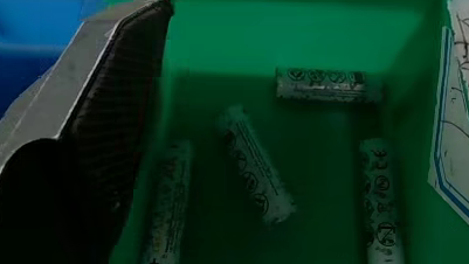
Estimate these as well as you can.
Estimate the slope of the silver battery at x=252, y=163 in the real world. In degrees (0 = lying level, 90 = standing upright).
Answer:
4°
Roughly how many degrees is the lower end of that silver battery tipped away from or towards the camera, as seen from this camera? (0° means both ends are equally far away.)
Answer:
towards the camera by 16°
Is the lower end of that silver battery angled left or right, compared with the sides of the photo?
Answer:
right
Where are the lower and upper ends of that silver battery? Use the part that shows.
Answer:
x=282, y=221 and x=225, y=110
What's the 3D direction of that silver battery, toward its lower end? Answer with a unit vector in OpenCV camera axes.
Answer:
x=0.44, y=0.83, z=-0.33
